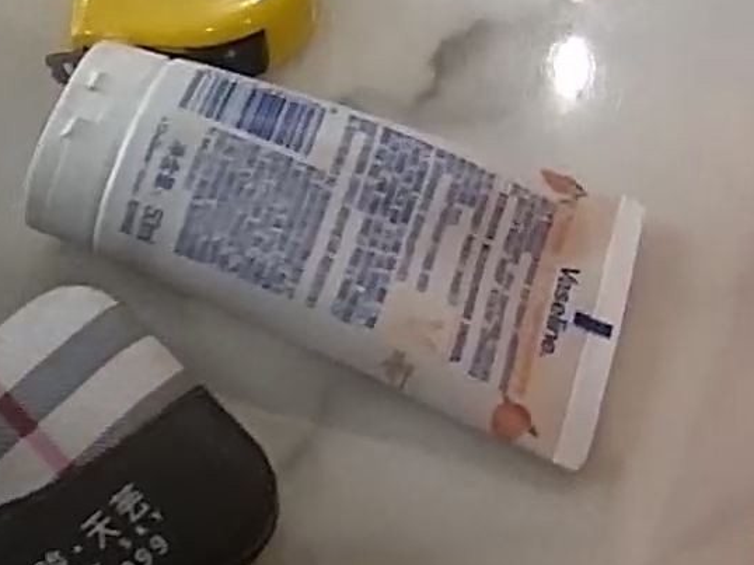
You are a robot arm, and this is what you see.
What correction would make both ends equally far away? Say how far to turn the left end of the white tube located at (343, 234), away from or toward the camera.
Turn it away from the camera by 5°
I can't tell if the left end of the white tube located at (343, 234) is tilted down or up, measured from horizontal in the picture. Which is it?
Up
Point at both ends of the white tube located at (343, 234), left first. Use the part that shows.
(51, 112) and (626, 369)
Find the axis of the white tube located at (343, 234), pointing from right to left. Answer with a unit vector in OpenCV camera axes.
(-0.91, -0.40, -0.13)
